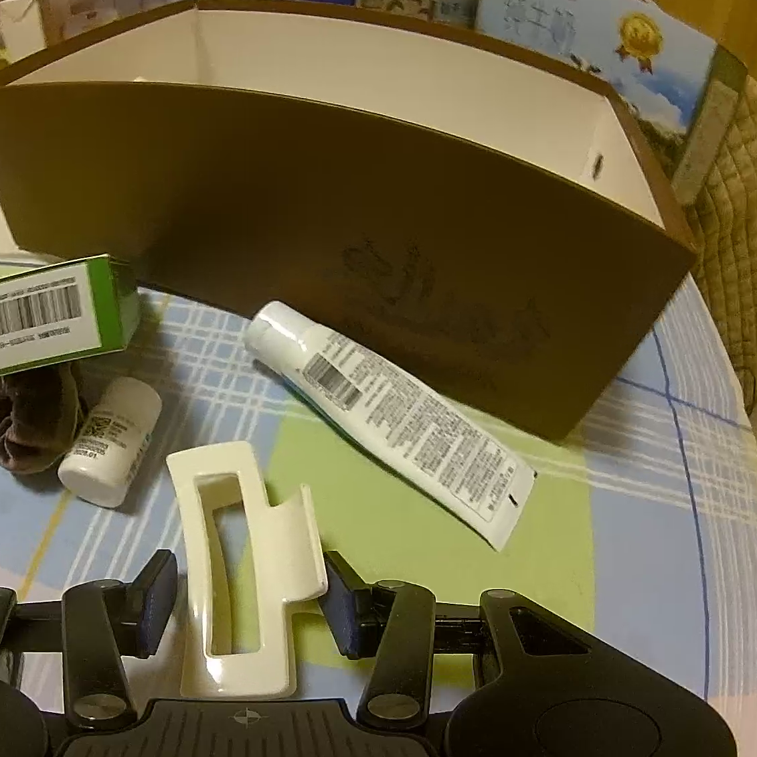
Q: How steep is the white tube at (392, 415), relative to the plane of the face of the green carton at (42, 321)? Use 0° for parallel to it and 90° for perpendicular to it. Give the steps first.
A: Ends: left (252, 319); right (526, 519)
Axis, right to left (right, down, forward): x=-0.82, y=-0.57, z=0.03
Other normal: x=0.40, y=0.21, z=-0.89
Result: 28 degrees
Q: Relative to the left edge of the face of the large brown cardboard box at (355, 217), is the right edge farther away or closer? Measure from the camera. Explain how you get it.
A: Normal (right, down, forward): x=-0.32, y=0.71, z=-0.63
Result: Closer
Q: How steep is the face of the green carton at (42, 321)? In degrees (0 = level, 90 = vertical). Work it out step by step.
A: Normal (right, down, forward): x=0.40, y=0.21, z=-0.89
Up: x=0.19, y=-0.62, z=-0.76
Result: 51 degrees
